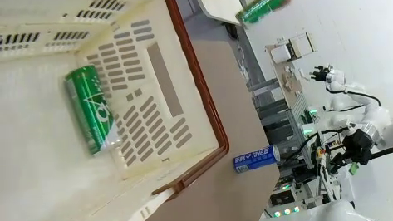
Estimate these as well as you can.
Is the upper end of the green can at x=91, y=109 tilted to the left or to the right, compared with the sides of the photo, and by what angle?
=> Left by 19 deg.
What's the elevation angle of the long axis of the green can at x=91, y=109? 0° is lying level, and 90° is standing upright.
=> 0 deg.
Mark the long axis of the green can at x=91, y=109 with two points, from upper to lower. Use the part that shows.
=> x=78, y=68 and x=106, y=149
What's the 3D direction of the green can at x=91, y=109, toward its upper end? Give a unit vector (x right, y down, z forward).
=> x=-0.35, y=-0.94, z=0.02
